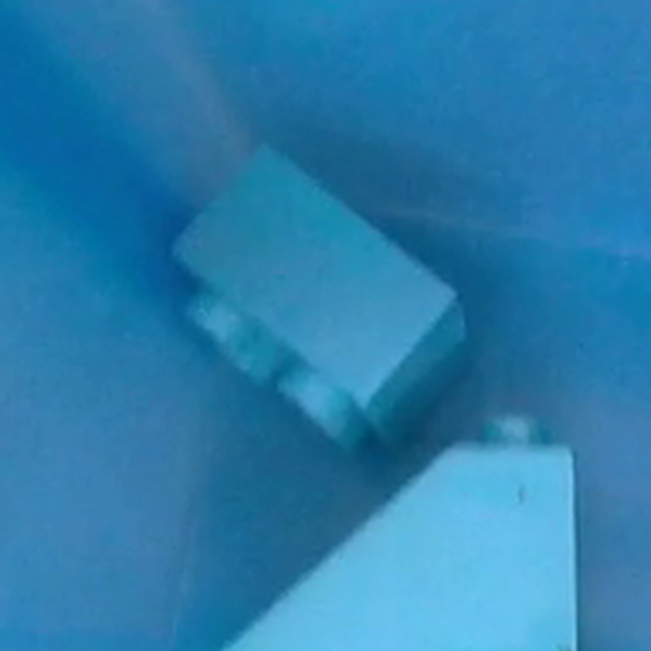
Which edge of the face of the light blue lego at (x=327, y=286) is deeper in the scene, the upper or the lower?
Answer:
Upper
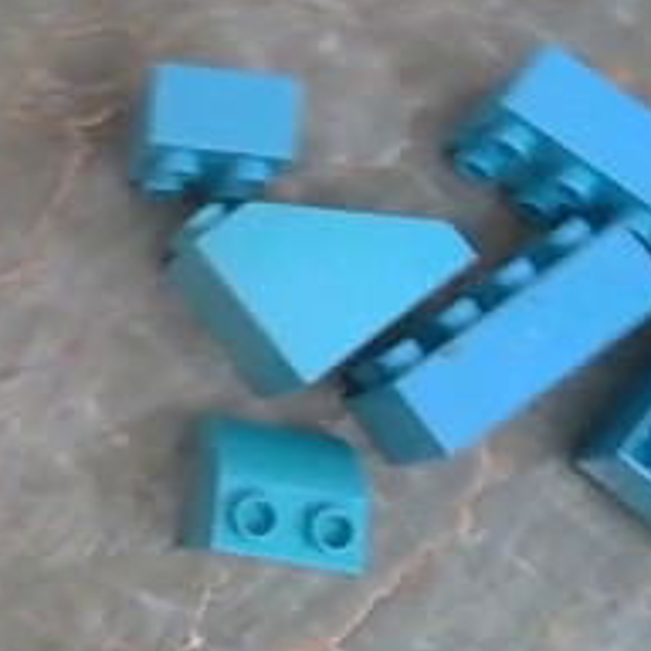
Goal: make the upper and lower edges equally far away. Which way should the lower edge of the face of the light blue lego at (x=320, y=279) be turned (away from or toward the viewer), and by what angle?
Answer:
Turn it away from the viewer by 12 deg
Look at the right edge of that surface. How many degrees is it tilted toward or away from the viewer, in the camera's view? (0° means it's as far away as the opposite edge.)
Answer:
Away by 18 deg
